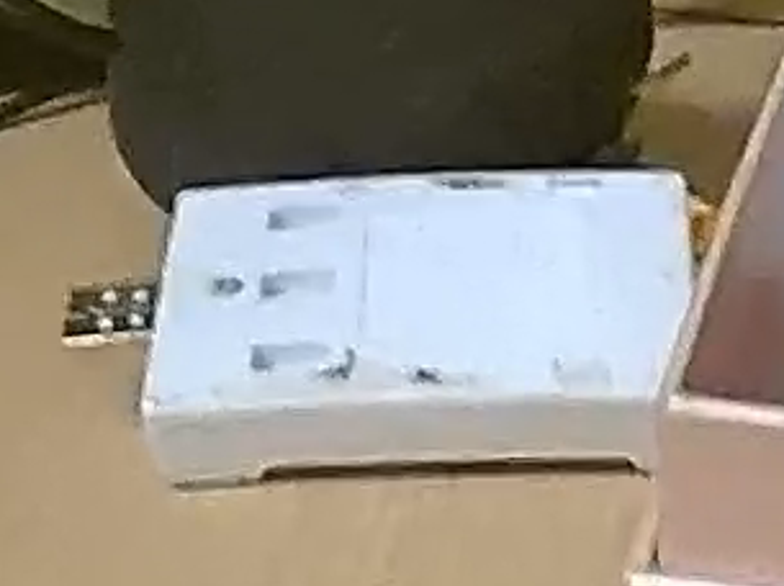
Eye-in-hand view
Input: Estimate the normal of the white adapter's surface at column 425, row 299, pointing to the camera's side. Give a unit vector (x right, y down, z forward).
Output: x=-0.07, y=-0.70, z=-0.71
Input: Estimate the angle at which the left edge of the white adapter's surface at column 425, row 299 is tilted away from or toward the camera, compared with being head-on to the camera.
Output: away by 5°
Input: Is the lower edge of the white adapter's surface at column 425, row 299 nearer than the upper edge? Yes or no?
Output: yes
